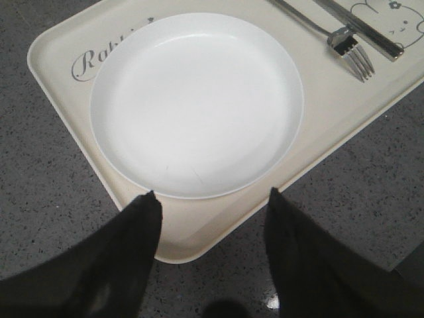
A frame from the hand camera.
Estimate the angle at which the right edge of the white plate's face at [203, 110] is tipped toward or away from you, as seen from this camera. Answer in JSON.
{"direction": "toward", "degrees": 4}

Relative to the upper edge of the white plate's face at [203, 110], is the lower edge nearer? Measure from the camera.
yes

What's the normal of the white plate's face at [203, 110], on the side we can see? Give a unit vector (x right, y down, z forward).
(-0.04, -0.35, -0.93)

